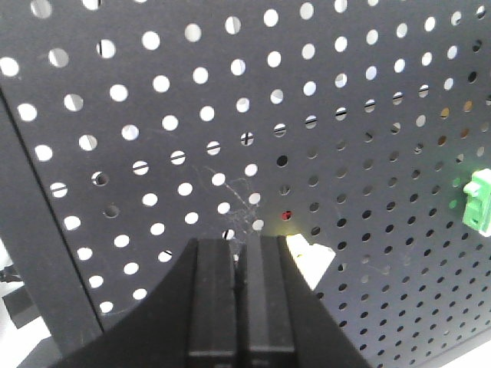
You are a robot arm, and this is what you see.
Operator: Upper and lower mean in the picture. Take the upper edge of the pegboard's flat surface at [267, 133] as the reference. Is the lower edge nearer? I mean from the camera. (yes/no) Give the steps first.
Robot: Normal (right, down, forward): [0.34, 0.43, -0.84]
Result: No
